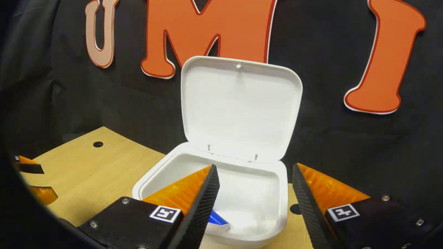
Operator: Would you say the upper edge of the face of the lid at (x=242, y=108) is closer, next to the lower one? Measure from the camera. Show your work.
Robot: Normal (right, down, forward): [-0.33, 0.44, -0.84]
Result: yes
